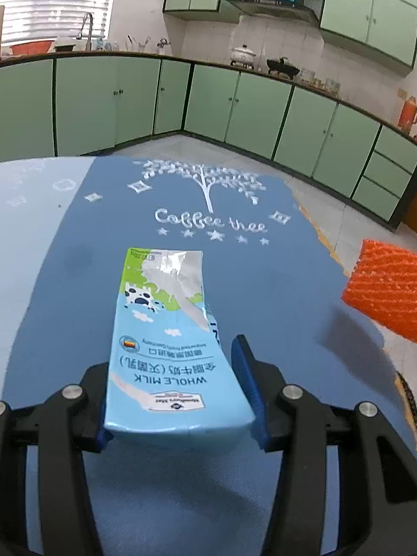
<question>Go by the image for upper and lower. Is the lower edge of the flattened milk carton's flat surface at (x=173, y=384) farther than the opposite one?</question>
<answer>no</answer>
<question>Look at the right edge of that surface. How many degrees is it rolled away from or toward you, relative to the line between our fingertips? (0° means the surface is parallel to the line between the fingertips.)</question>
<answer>6° away from me</answer>
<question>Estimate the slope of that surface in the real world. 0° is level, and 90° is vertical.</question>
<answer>18°</answer>
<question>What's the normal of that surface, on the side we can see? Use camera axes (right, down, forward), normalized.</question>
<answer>x=0.15, y=-0.88, z=-0.45</answer>
